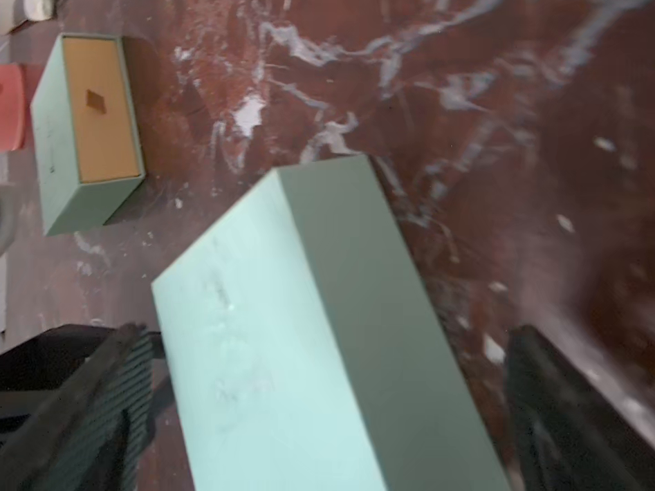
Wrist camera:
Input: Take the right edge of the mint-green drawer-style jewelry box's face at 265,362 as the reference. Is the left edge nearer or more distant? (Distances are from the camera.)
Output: more distant
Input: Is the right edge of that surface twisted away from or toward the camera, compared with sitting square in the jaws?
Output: toward
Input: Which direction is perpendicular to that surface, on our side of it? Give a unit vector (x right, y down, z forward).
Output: [-0.73, 0.21, -0.66]
